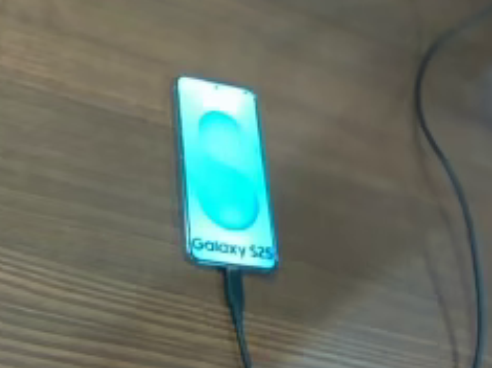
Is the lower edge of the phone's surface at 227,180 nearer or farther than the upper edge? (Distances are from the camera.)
nearer

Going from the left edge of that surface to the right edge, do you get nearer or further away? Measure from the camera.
further away

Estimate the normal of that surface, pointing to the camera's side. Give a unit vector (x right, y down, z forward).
[0.58, -0.37, -0.73]

